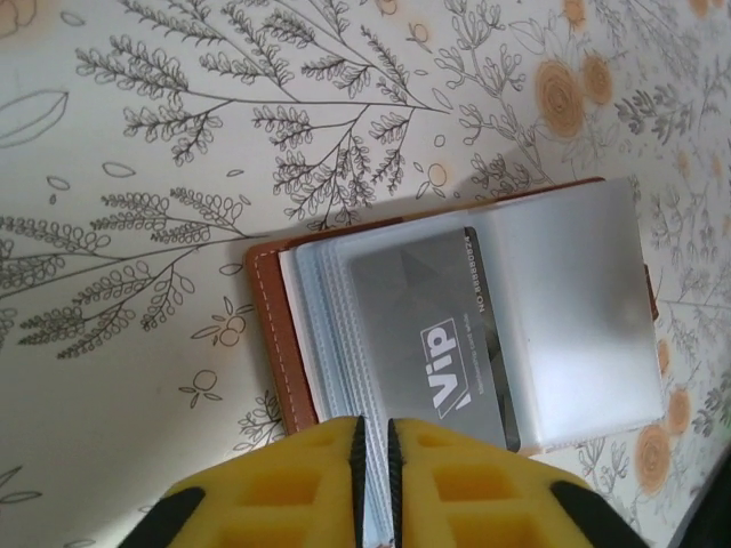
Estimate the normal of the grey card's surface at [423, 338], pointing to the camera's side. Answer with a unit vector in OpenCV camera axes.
x=0.51, y=-0.03, z=-0.86
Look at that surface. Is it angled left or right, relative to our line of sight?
right
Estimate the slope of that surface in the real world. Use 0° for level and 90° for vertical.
3°
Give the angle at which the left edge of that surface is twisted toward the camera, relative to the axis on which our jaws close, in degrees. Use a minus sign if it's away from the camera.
32
